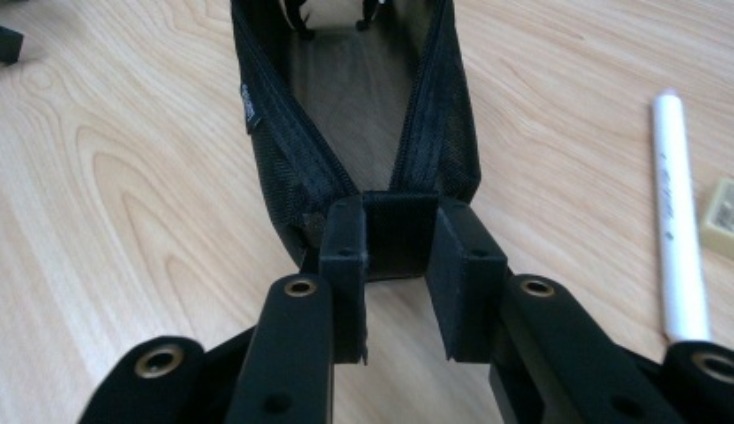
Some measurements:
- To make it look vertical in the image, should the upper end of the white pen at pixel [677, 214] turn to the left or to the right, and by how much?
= turn it 5° right
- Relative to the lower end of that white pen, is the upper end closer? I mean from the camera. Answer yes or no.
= no
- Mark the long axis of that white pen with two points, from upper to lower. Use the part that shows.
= [666, 89] and [688, 343]
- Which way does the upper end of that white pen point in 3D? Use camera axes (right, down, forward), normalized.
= (0.35, -0.78, 0.52)
